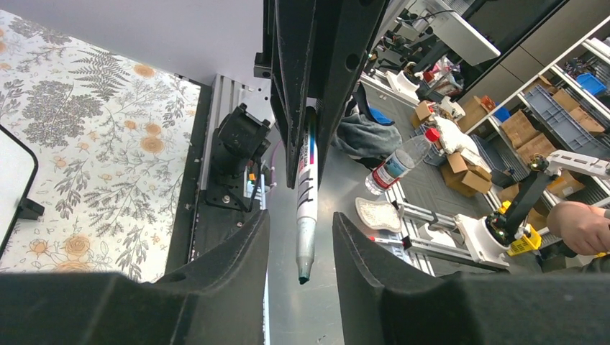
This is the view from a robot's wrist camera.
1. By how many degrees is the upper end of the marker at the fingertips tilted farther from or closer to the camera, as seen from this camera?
farther by 44 degrees
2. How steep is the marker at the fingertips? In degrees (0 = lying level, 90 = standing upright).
1 degree
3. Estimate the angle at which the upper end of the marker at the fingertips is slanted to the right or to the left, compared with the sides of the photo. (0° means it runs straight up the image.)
right by 2 degrees
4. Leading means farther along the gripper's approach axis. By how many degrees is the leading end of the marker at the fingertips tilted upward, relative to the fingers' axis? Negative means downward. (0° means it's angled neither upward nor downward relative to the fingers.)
-4
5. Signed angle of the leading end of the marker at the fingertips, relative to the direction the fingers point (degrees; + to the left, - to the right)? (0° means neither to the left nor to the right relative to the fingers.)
-2
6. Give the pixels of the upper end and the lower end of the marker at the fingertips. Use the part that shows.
[310, 111] and [304, 284]
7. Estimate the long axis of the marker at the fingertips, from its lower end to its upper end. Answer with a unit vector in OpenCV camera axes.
[0.03, -0.71, 0.70]
